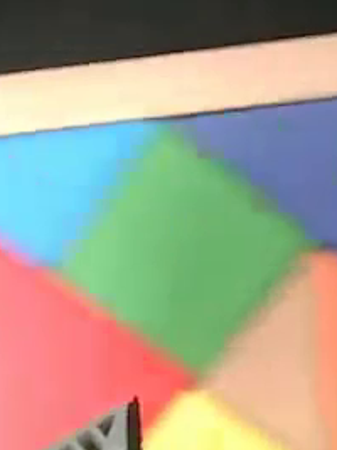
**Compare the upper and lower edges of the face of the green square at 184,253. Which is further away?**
Lower.

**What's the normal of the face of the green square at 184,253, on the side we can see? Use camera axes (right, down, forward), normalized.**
(0.05, 0.14, -0.99)

